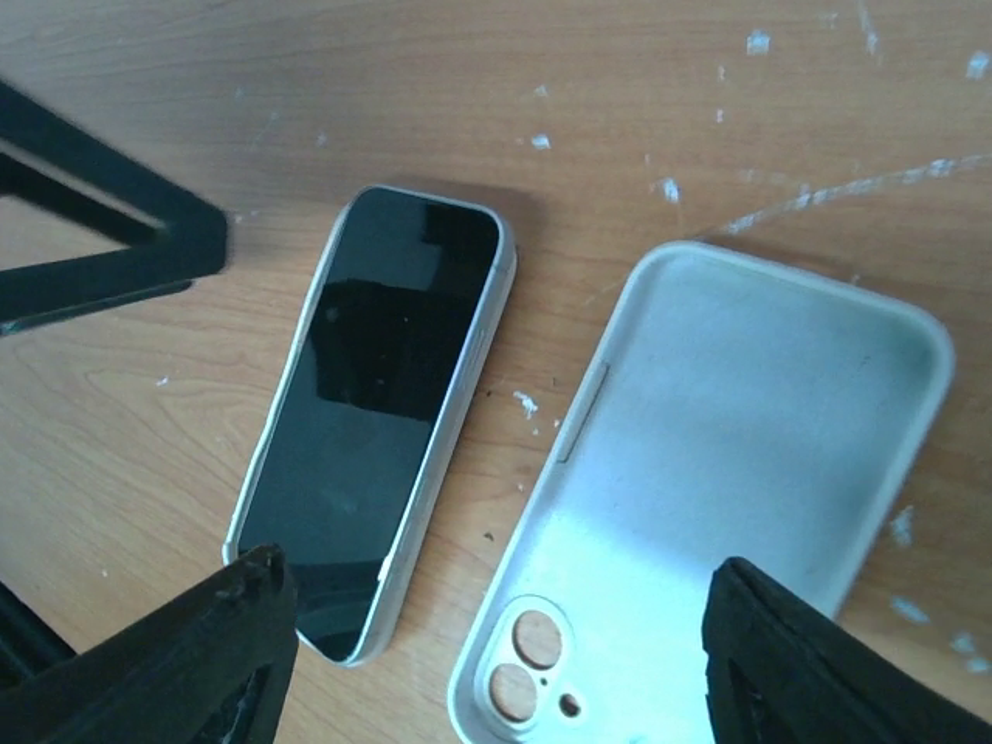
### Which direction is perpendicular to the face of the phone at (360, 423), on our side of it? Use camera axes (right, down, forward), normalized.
x=-0.52, y=-0.11, z=-0.85

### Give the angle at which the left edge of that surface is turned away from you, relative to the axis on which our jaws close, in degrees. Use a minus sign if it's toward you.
30

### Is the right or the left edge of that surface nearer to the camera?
Right.

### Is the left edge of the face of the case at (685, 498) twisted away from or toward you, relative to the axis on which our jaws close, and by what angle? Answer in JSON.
{"direction": "away", "degrees": 28}

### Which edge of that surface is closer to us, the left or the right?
Right.

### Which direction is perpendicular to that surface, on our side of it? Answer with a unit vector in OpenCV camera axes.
x=-0.49, y=-0.12, z=-0.87

